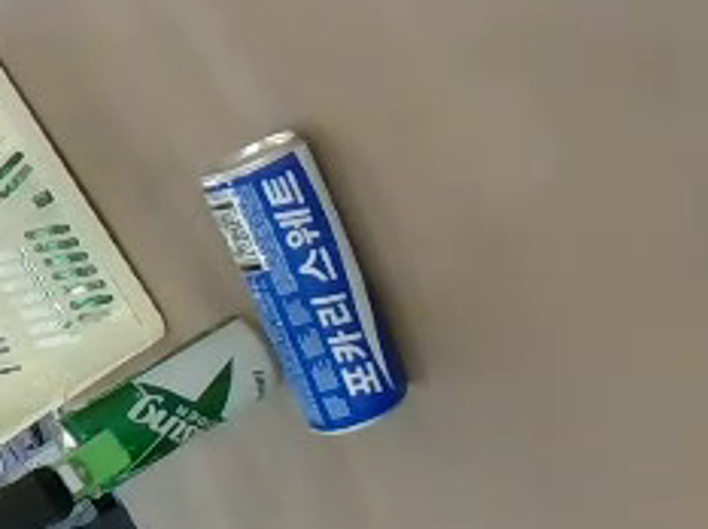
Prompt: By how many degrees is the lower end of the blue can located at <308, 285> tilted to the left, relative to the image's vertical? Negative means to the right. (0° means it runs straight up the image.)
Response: -23

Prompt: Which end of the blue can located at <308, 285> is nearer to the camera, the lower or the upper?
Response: Upper

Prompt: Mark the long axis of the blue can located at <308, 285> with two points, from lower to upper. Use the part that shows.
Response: <364, 426> and <247, 147>

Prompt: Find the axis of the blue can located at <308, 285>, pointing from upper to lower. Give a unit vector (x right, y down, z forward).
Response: [0.36, 0.90, 0.25]

